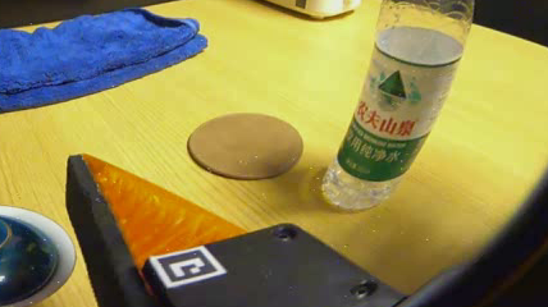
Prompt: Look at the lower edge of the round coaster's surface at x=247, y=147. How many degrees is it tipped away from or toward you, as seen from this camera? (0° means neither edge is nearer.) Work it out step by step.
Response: Normal (right, down, forward): x=0.23, y=-0.74, z=-0.63
Result: 50 deg toward

